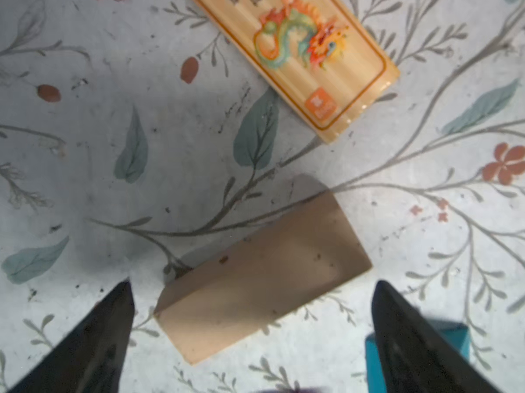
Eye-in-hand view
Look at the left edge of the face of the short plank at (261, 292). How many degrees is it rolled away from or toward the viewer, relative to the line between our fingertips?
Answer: 2° away from the viewer
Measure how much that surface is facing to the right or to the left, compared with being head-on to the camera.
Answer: 0°
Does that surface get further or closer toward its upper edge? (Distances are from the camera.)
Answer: closer
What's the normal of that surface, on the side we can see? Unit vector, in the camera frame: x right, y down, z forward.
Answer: x=0.01, y=0.42, z=-0.91
